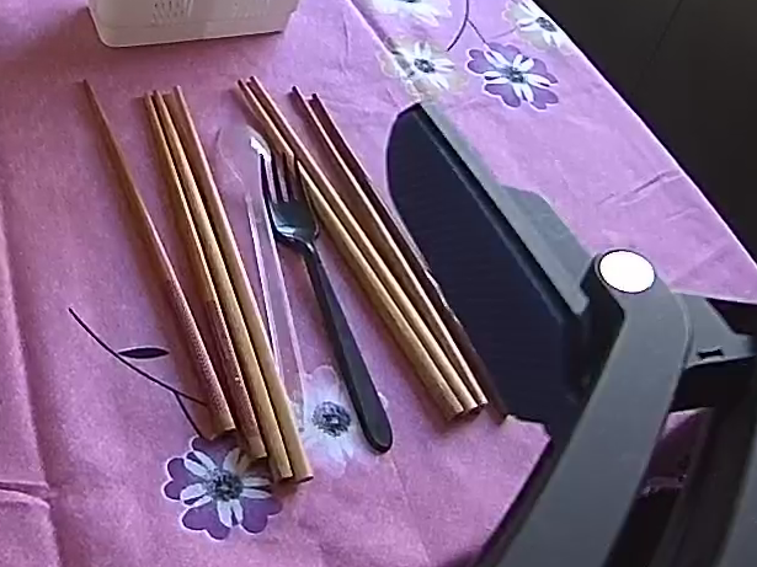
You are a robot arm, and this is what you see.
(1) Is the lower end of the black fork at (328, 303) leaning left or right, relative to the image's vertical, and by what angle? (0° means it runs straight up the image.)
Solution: 22° right
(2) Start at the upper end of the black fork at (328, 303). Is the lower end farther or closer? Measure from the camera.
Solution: closer
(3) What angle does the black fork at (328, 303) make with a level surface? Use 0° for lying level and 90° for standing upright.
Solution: 1°
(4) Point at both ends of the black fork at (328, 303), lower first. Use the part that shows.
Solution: (385, 451) and (267, 154)
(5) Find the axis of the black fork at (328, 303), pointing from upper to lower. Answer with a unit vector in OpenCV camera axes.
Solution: [0.39, 0.83, -0.40]
